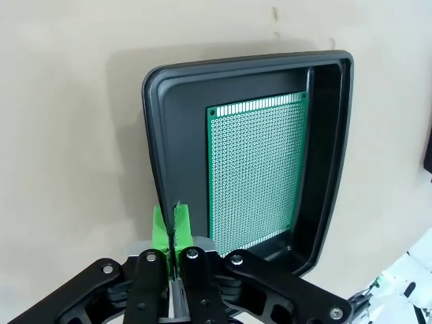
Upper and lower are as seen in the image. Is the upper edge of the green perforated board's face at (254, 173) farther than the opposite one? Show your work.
Normal (right, down, forward): x=0.46, y=0.40, z=-0.79
Result: no
